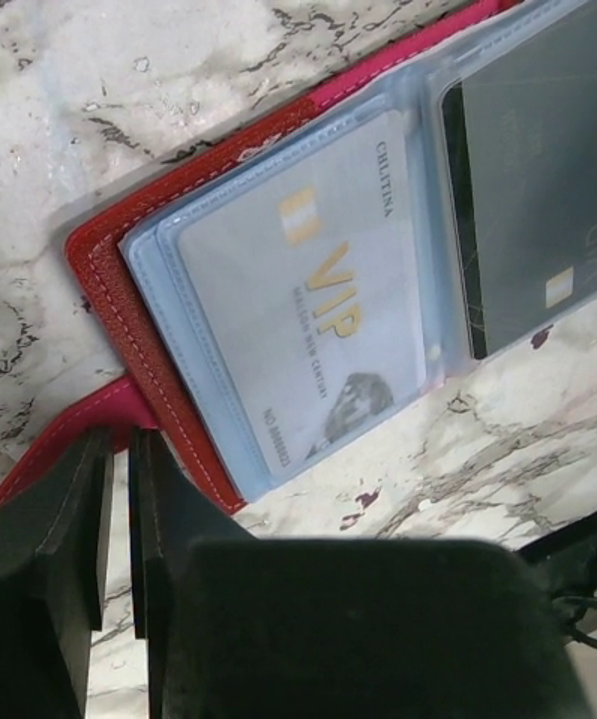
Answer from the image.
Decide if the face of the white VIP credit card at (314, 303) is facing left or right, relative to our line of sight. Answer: Right
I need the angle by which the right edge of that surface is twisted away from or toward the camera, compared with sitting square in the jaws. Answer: 21° away
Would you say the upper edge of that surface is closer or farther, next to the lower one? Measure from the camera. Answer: Closer
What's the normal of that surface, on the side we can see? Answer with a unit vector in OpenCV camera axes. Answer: x=0.54, y=0.51, z=-0.67
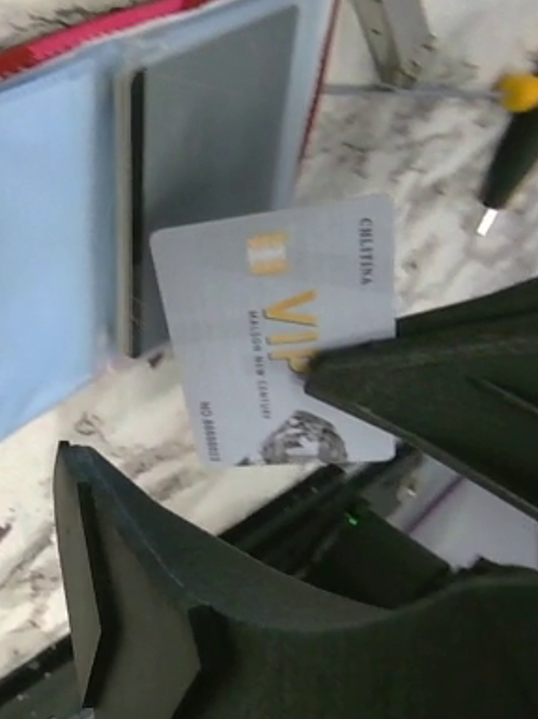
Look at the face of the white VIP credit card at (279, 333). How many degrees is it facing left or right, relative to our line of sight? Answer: 5° right
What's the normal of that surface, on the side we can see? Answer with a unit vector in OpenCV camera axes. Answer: x=0.05, y=0.60, z=-0.80
